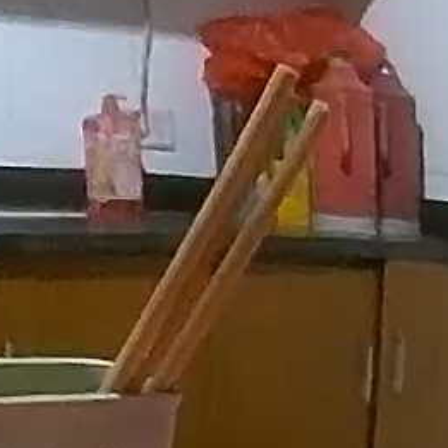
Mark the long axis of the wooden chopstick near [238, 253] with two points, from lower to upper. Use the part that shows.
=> [147, 403] and [322, 102]
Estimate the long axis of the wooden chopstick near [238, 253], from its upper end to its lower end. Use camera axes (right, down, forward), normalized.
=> [-0.52, 0.84, 0.14]
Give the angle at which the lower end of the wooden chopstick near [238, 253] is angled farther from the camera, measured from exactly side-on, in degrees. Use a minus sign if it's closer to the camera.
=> 9
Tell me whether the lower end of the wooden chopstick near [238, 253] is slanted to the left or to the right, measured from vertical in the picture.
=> Left.
